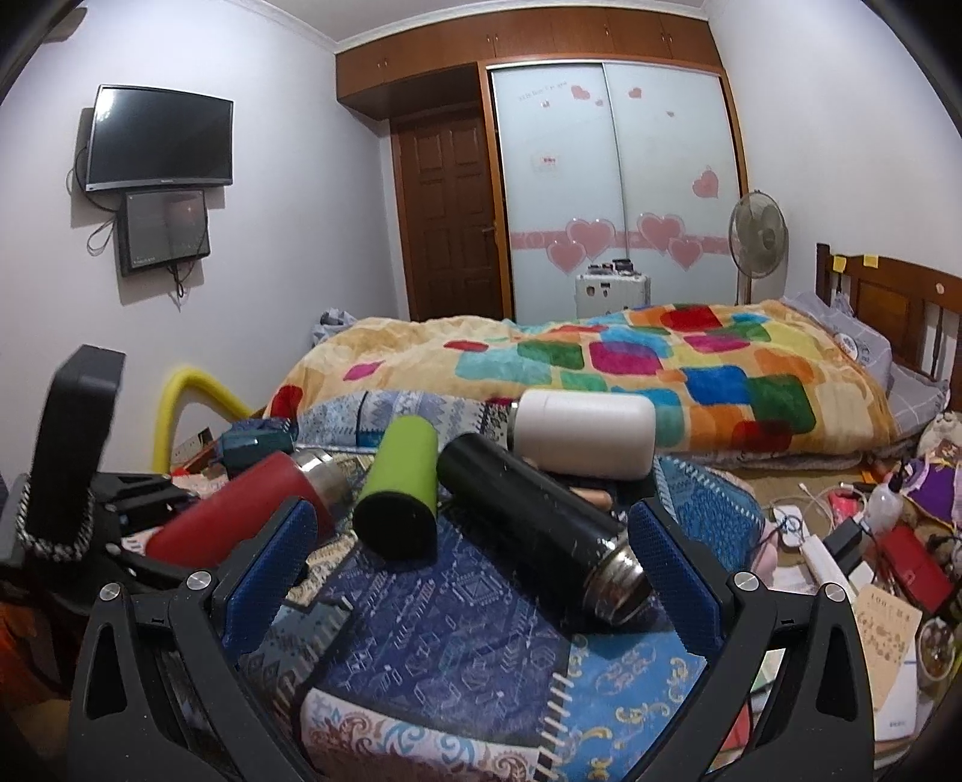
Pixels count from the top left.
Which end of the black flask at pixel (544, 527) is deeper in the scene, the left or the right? left
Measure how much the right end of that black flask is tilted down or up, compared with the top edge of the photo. 39° down
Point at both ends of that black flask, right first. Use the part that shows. (642, 605) and (447, 445)
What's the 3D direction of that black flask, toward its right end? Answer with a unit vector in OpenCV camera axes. x=0.52, y=0.27, z=-0.81
